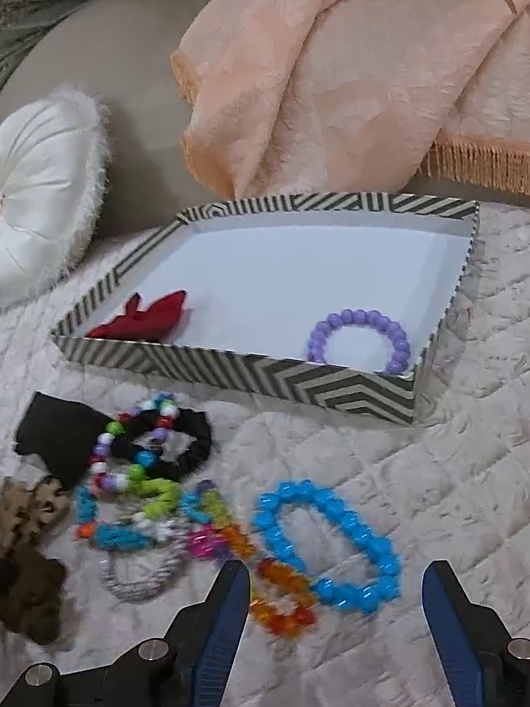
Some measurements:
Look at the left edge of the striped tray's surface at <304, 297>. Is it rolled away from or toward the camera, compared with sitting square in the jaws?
Away
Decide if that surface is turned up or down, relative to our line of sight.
Up
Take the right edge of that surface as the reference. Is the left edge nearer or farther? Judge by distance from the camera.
Farther
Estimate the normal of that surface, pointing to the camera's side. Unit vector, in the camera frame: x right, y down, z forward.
[-0.30, -0.72, -0.62]
